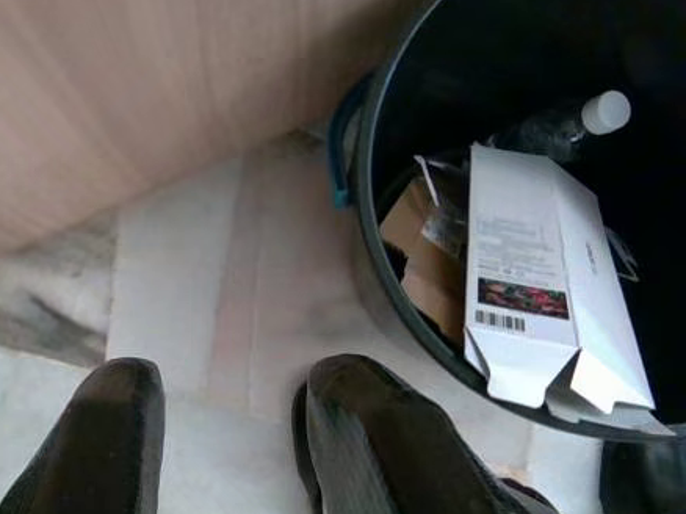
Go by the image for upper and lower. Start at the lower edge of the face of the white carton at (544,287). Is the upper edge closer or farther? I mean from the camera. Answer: Farther
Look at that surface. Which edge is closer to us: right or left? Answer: Left
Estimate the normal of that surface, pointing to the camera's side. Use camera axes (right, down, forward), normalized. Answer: (0.30, -0.67, -0.68)
